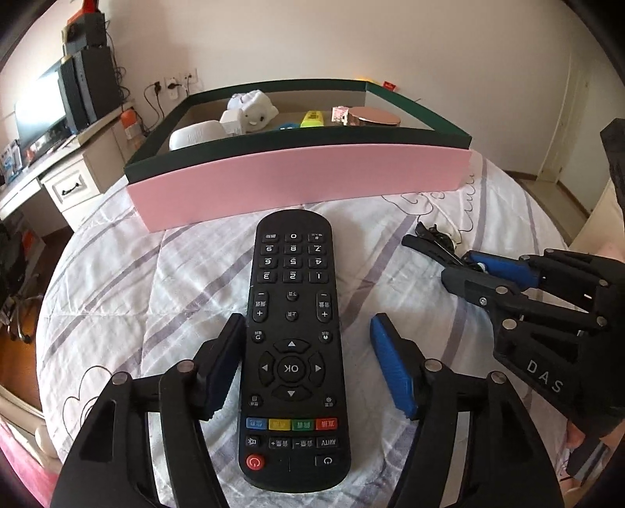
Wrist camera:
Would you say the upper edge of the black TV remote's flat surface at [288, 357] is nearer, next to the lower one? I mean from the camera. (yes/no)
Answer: No.
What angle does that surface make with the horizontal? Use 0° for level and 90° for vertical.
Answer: 0 deg.
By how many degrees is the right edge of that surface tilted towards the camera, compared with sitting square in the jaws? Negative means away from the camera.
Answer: 1
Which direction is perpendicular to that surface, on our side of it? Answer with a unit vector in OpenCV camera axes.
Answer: [0.02, -0.66, -0.75]
